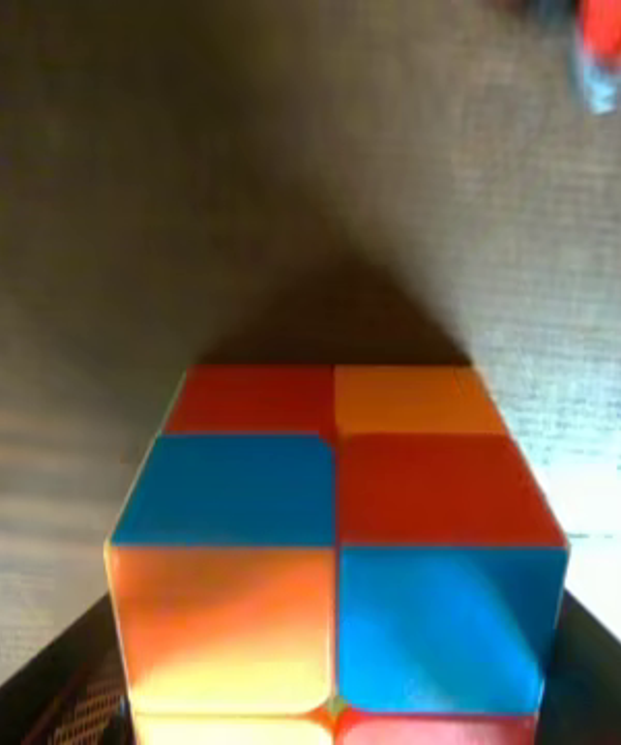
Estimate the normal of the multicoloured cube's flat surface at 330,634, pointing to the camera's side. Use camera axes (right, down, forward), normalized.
[-0.02, 0.37, -0.93]
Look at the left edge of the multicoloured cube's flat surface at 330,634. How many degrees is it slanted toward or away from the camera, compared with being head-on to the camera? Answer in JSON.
{"direction": "none", "degrees": 0}
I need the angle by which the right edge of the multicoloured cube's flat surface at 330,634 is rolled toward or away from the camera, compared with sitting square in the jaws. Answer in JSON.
{"direction": "toward", "degrees": 1}
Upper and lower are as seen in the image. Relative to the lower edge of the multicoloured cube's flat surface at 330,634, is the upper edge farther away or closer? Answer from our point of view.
Closer.
